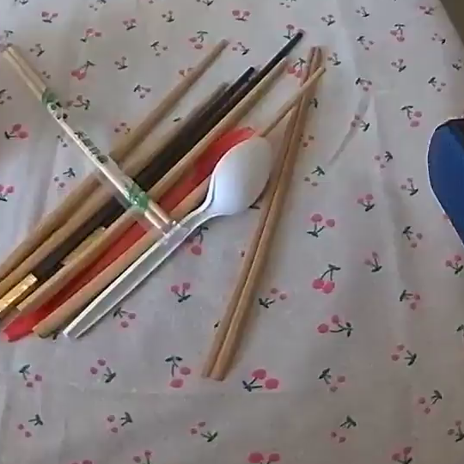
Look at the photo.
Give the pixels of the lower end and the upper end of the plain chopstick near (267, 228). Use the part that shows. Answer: (214, 379) and (312, 74)
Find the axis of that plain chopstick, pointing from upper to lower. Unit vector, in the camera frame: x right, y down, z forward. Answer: x=-0.30, y=0.88, z=-0.36
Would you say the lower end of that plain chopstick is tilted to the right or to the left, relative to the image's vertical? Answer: left
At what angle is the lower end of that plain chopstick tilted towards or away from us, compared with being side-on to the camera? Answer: 25° towards
